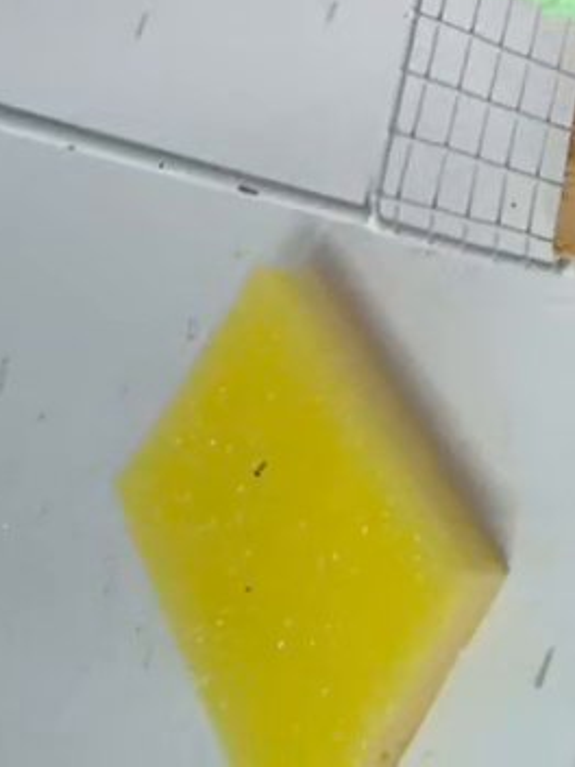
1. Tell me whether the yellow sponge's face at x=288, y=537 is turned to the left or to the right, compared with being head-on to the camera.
left
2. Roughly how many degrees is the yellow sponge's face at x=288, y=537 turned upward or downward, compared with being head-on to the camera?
up by 7°
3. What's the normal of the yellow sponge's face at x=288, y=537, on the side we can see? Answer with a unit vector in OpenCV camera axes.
x=-0.72, y=-0.15, z=-0.68
